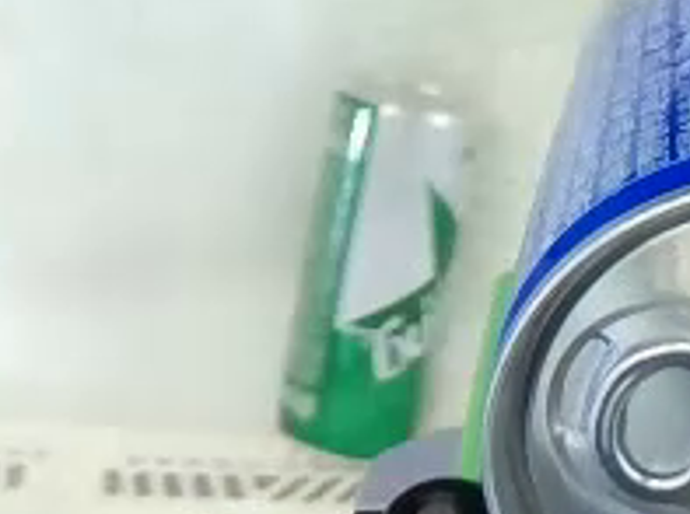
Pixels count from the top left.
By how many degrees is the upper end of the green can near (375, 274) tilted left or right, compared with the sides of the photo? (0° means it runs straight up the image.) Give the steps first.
Ends: upper (416, 96); lower (336, 453)
Result: 13° right.

